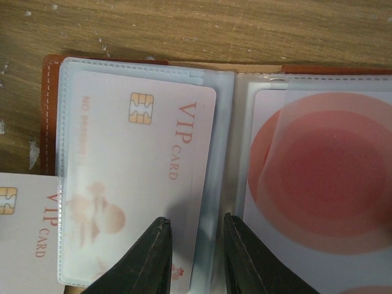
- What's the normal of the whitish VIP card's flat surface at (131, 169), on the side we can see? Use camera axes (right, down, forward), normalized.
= (-0.08, 0.09, -0.99)
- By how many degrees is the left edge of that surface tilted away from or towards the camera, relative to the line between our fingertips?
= Away by 4°.
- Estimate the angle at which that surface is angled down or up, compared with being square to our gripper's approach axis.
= Up by 21°.
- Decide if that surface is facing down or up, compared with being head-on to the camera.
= Down.
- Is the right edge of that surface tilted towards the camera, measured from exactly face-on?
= Yes.
